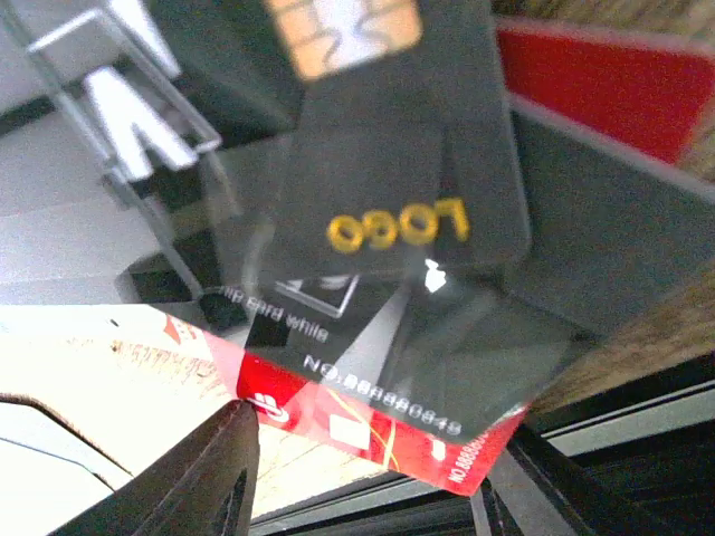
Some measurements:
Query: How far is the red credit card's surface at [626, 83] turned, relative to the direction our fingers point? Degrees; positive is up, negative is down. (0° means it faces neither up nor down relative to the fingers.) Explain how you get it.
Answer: Normal (right, down, forward): (-0.23, 0.49, -0.84)
Fingers: (0.01, -0.42, 0.91)
Result: -5
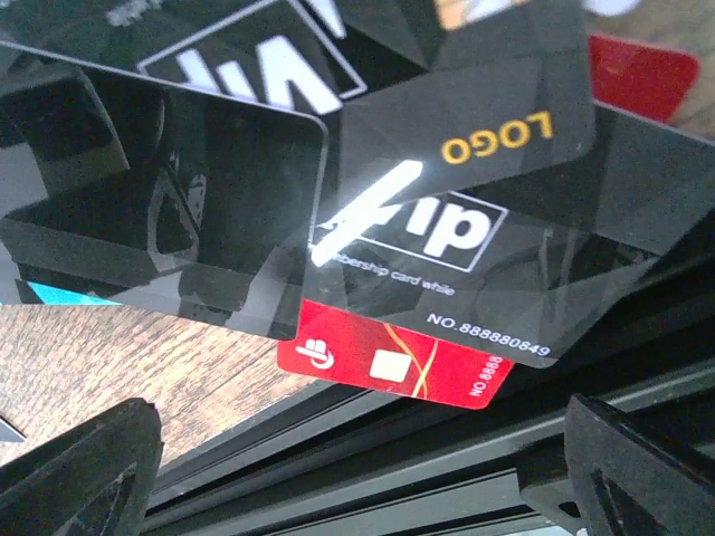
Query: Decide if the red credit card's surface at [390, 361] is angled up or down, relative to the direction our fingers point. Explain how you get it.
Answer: Normal (right, down, forward): (-0.13, 0.65, -0.75)
Fingers: (0.01, -0.42, 0.91)
Result: Down.
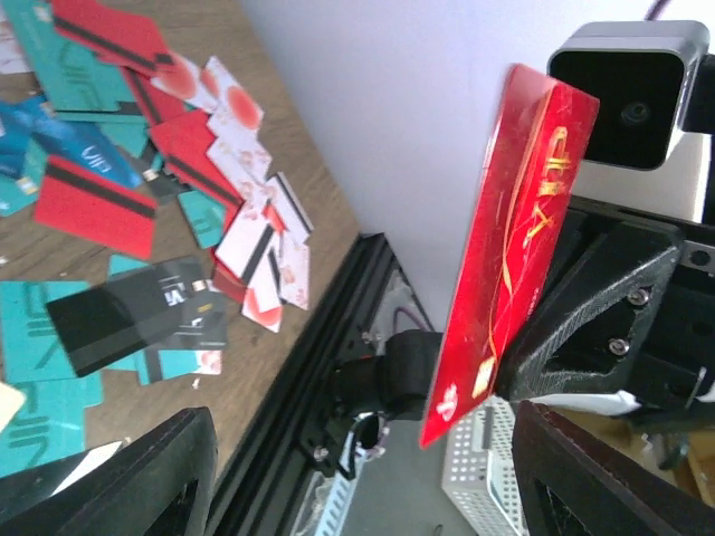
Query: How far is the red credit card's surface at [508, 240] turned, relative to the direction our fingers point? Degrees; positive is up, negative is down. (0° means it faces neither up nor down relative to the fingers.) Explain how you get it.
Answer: Normal (right, down, forward): (0.70, 0.31, -0.64)
Fingers: (0.01, -0.41, 0.91)
Result: -3
